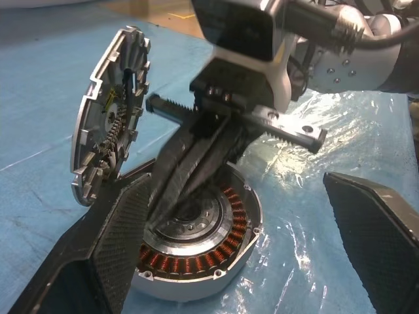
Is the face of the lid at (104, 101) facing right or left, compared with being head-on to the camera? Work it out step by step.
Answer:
Normal (right, down, forward): x=0.96, y=0.29, z=-0.03
Result: right
